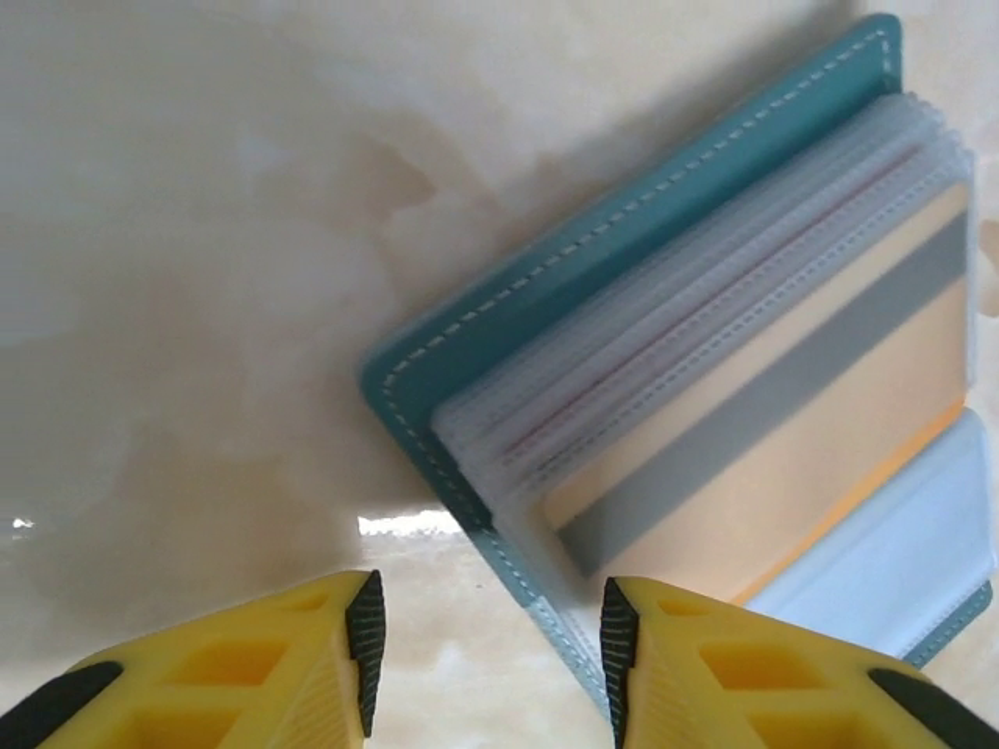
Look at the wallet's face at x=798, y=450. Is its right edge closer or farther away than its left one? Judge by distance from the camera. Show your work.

Normal (right, down, forward): x=0.42, y=0.34, z=-0.84
Result: farther away

